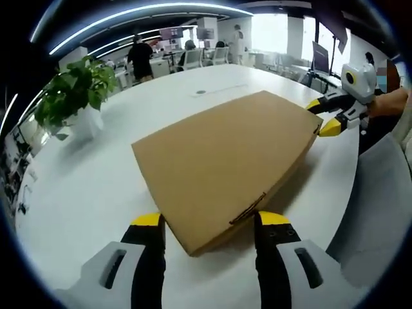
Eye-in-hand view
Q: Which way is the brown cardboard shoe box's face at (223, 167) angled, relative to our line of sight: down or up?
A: up
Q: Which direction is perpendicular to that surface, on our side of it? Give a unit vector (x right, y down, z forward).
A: (-0.07, -0.68, -0.73)
